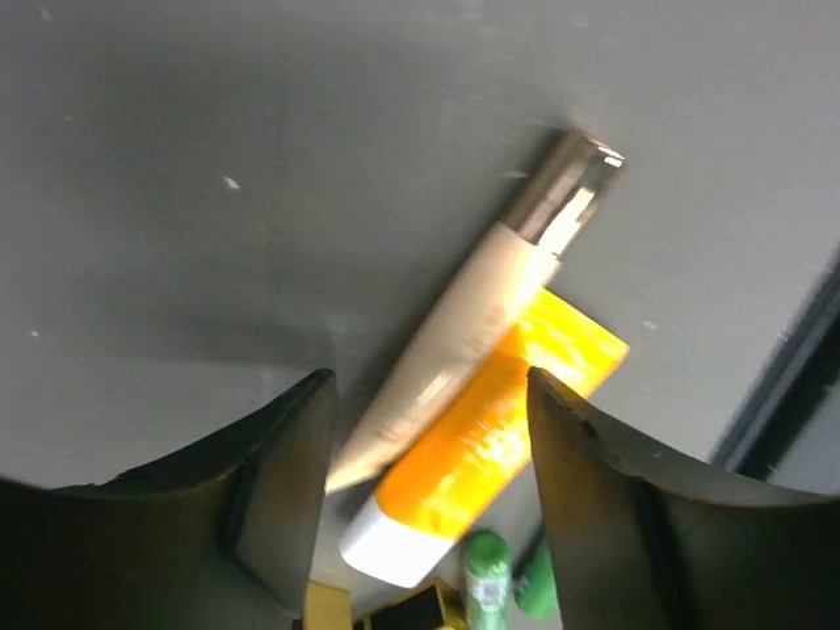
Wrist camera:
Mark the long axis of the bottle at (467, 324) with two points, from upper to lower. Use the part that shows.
(601, 143) and (336, 500)
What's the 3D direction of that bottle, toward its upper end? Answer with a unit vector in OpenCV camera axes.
(0.53, -0.77, -0.35)
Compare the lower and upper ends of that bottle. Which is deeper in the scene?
Lower
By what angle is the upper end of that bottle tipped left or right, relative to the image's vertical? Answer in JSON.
{"direction": "right", "degrees": 37}
